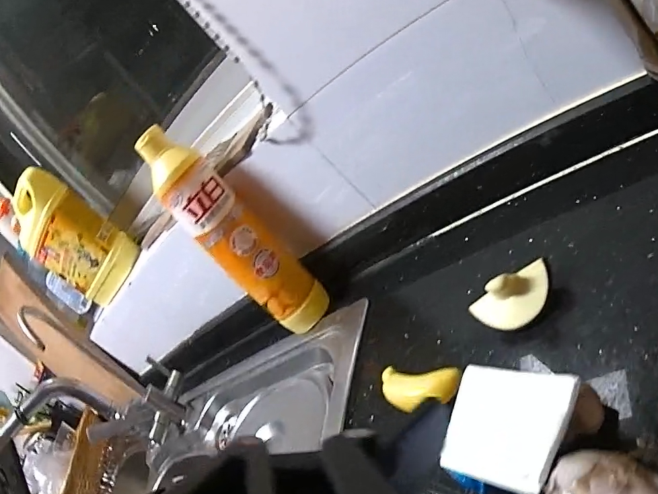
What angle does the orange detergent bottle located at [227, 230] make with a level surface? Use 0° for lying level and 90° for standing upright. 81 degrees
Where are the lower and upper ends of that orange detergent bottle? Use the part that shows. [317, 321] and [144, 133]
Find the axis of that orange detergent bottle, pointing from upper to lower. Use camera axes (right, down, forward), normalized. x=0.67, y=0.70, z=0.25
